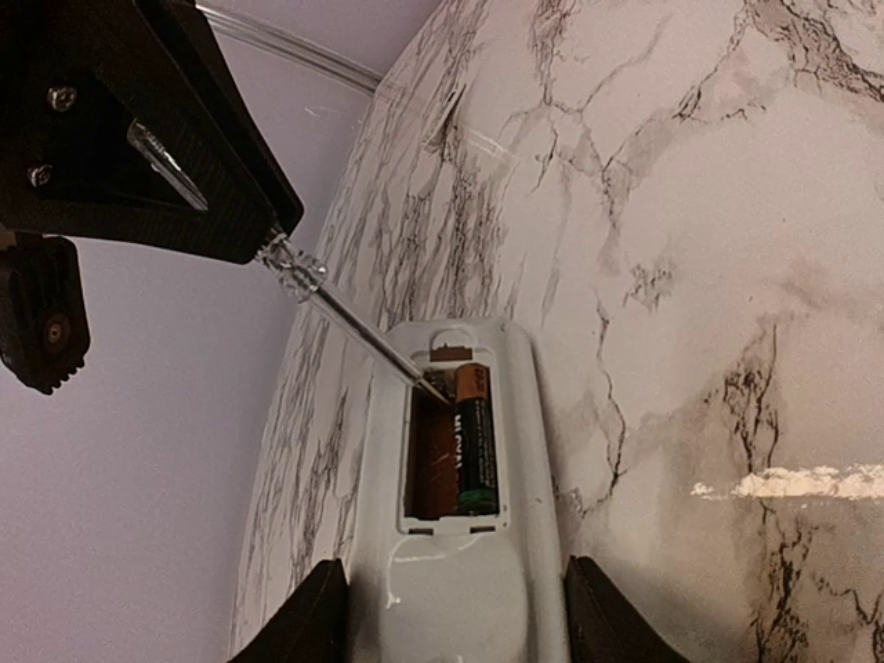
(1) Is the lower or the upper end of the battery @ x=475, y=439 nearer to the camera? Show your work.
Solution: Ends: upper x=470, y=363; lower x=478, y=515
Axis, lower to upper (right, down, forward): x=0.00, y=-0.69, z=0.73
Result: Lower.
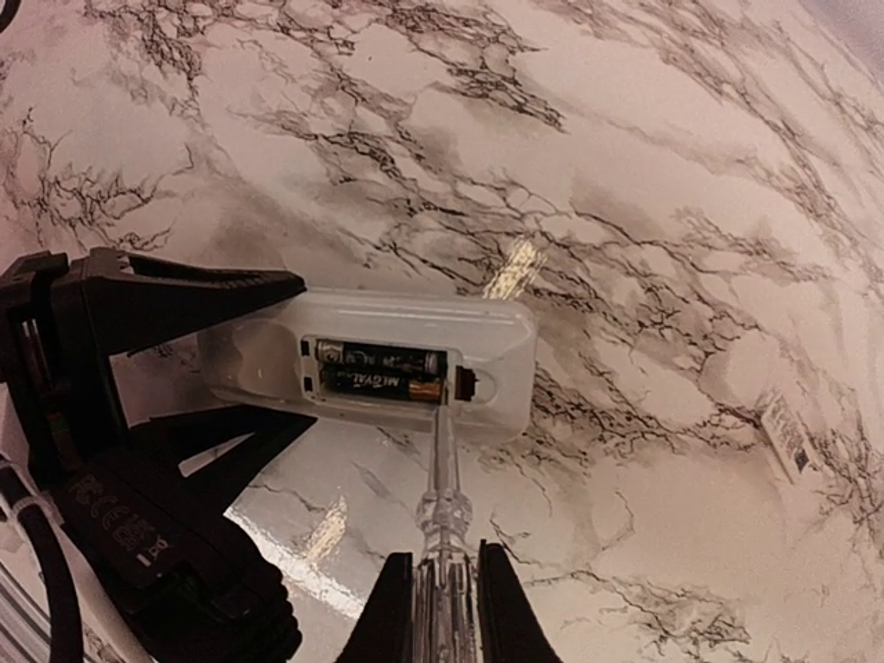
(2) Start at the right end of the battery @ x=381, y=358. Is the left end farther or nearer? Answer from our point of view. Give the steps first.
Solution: Ends: left x=314, y=350; right x=447, y=365
Axis, right to left (right, down, forward): x=-0.98, y=-0.09, z=0.18
Result: Farther.
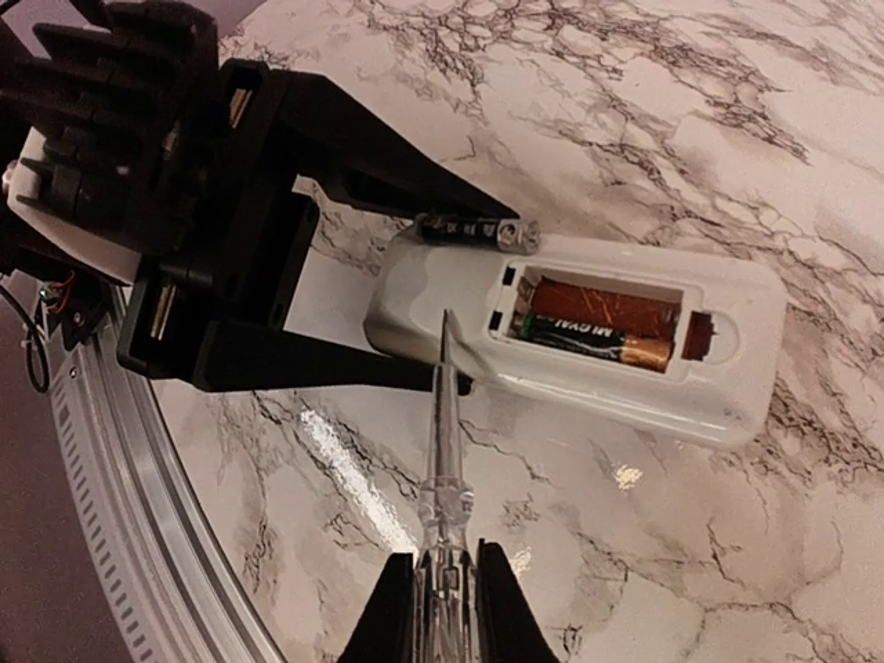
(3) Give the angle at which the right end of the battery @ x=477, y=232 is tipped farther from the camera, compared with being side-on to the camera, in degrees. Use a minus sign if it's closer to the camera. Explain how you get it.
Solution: Ends: right x=539, y=240; left x=415, y=225
Axis, left to right (right, down, forward): x=0.79, y=0.22, z=-0.57
Result: -34
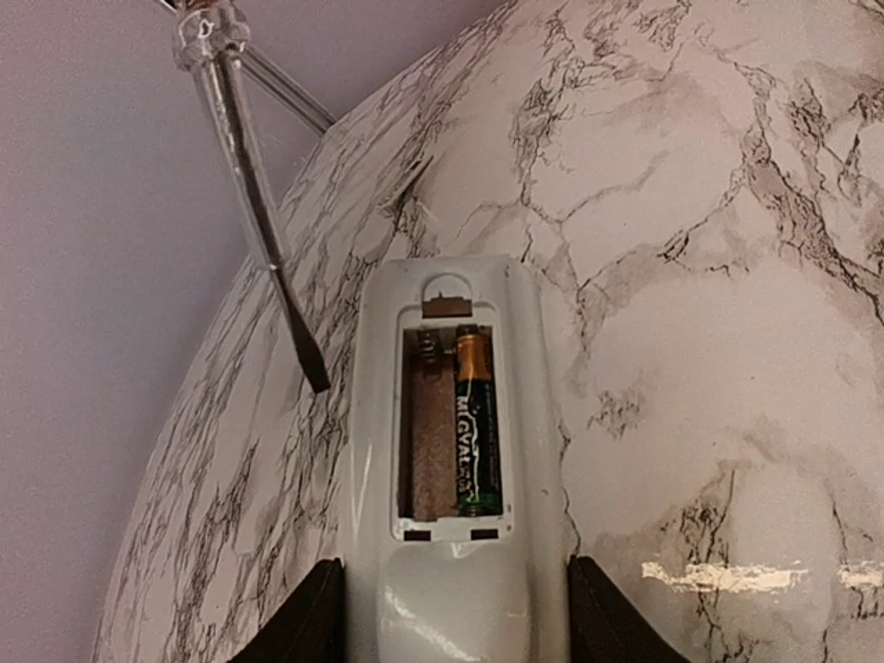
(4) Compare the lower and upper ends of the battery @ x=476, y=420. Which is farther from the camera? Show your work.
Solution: Ends: lower x=481, y=515; upper x=469, y=325
Axis, upper to lower (right, down, forward): x=0.03, y=0.85, z=-0.52
Result: Upper.
